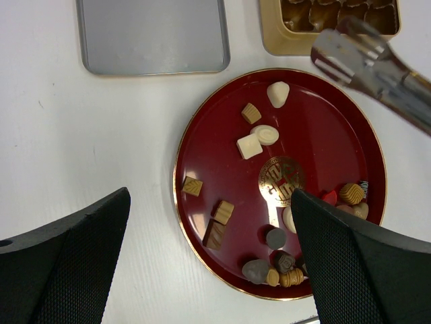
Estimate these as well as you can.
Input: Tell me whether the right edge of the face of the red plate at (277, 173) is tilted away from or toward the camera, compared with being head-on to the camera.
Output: away
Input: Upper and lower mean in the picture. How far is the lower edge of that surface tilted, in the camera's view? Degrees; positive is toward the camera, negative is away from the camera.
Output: 2
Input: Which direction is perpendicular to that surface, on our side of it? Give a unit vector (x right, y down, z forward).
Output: [0.21, -0.07, -0.98]
